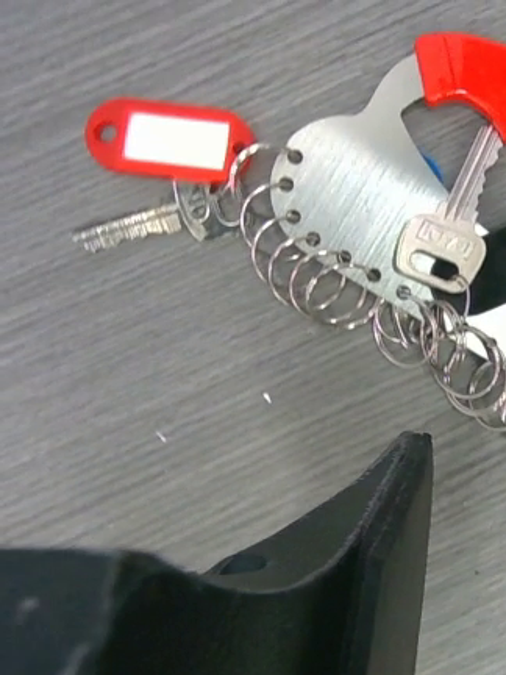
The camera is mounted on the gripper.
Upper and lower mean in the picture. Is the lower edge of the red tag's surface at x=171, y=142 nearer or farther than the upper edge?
nearer
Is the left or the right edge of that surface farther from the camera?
the left edge
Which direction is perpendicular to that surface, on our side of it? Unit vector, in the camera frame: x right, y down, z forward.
x=-0.32, y=-0.08, z=-0.95
